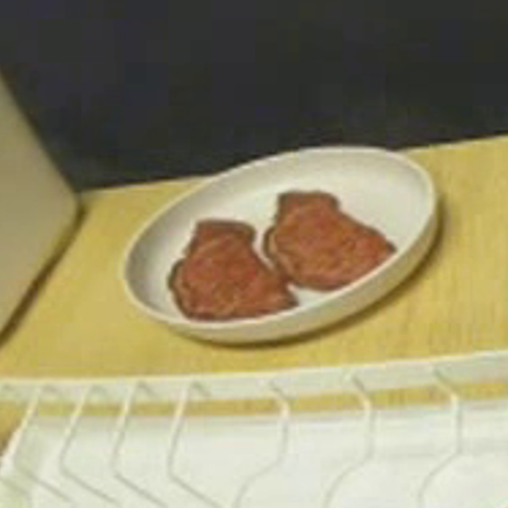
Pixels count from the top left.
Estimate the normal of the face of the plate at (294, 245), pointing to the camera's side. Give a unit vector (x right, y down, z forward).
[-0.35, -0.77, -0.53]
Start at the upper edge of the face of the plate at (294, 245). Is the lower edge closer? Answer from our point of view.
yes
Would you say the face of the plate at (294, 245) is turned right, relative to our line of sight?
no
